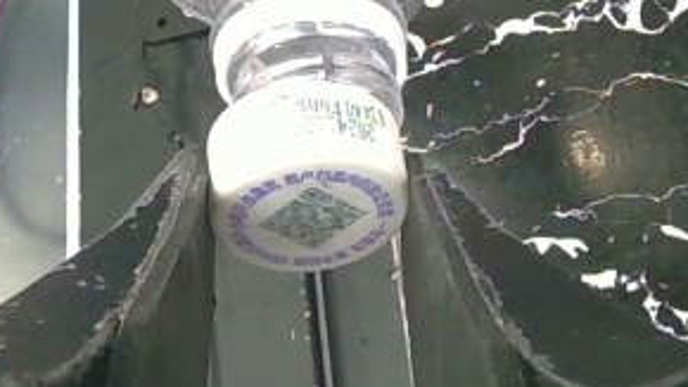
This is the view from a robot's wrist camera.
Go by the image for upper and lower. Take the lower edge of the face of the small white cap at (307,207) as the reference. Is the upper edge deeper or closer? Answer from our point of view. closer
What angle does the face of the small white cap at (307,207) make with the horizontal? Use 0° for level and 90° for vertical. 74 degrees
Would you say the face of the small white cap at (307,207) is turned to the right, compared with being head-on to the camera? yes
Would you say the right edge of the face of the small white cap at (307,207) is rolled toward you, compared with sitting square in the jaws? no
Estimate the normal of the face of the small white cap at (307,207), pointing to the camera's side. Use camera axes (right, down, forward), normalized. x=0.16, y=0.82, z=-0.56
